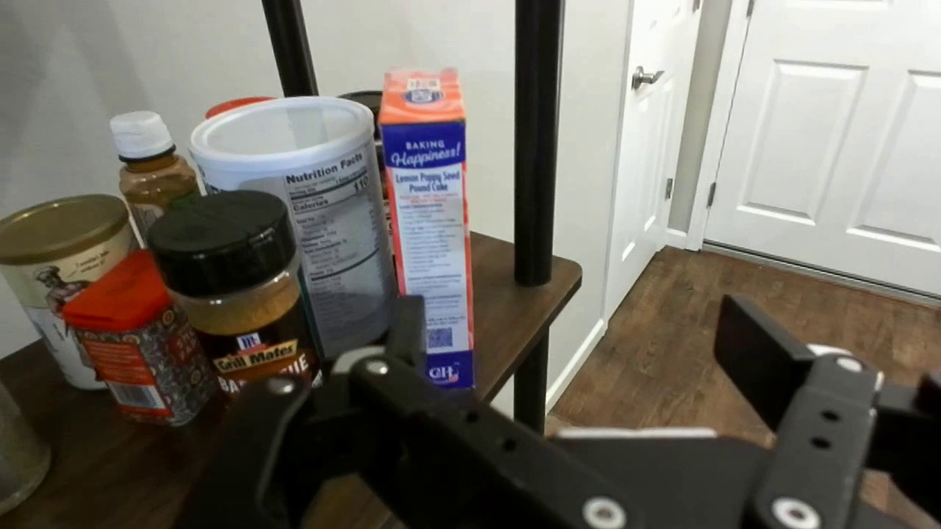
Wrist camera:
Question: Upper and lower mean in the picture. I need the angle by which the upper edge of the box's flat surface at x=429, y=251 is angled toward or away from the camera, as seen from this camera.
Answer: 36 deg toward

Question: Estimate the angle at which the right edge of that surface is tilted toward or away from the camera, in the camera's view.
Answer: 4 deg away

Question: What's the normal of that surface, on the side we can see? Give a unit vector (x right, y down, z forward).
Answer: (0.12, 0.61, -0.78)

